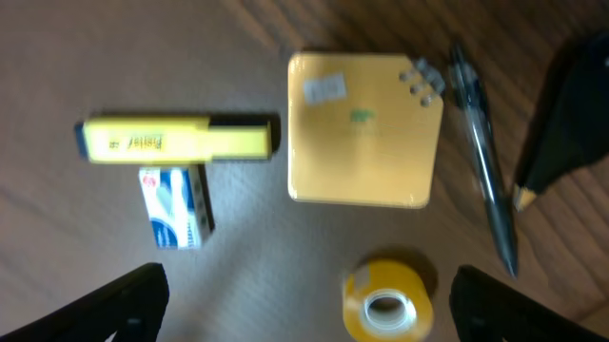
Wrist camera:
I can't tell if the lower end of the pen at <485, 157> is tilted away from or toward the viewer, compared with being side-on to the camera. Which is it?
away from the viewer
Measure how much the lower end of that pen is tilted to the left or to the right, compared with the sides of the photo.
14 degrees to the right
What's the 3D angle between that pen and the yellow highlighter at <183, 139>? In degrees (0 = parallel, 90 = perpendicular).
69 degrees
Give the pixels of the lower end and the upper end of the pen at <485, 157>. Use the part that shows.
<513, 276> and <457, 43>
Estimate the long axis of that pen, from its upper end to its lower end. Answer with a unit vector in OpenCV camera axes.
(0.37, 0.89, 0.26)
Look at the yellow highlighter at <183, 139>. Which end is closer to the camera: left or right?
the right end
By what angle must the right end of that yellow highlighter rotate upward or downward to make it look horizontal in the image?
0 degrees
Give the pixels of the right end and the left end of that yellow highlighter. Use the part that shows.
<270, 139> and <76, 139>
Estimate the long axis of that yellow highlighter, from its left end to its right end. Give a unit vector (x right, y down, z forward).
(0.99, 0.01, -0.12)
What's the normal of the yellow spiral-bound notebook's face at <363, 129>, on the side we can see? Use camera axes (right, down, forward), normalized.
(-0.12, 0.33, -0.94)
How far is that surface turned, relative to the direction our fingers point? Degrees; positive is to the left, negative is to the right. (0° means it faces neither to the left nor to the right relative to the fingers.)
7
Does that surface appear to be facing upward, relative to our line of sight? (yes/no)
no
